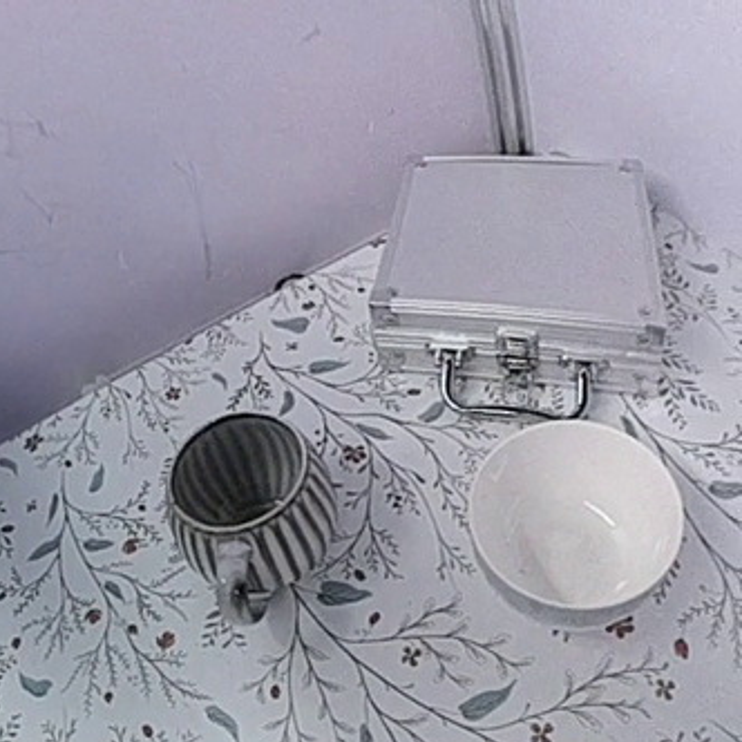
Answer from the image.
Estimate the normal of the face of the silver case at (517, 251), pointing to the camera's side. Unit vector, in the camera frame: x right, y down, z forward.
x=-0.14, y=-0.71, z=-0.69
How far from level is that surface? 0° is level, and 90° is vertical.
1°
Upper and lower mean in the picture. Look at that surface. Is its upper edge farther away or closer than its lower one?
Farther away
